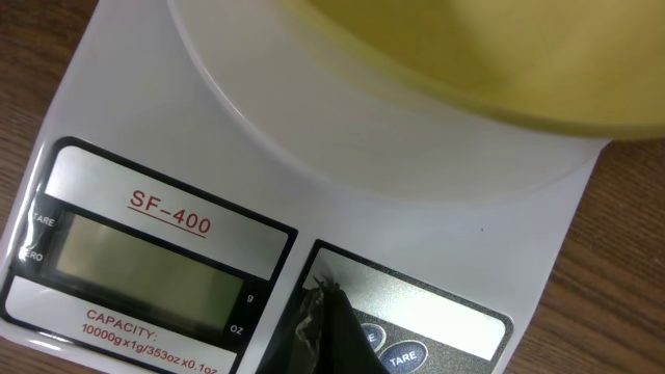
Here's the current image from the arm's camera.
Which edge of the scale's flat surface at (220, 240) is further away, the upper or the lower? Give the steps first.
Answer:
Normal (right, down, forward): (0.07, 0.12, -0.99)
Result: The lower edge.
